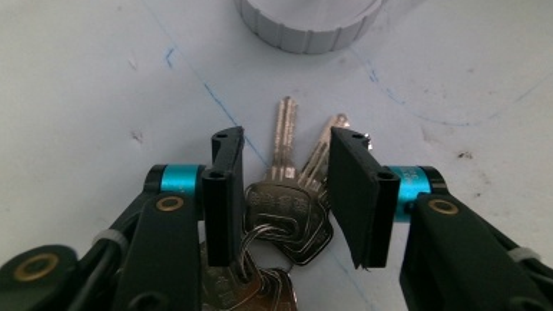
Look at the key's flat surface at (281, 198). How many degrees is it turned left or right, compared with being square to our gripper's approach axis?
right by 2 degrees
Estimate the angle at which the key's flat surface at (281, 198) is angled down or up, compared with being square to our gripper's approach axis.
up by 34 degrees
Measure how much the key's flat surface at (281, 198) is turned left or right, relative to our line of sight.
right by 6 degrees
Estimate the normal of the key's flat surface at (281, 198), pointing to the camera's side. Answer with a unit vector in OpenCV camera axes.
(0.09, -0.22, -0.97)
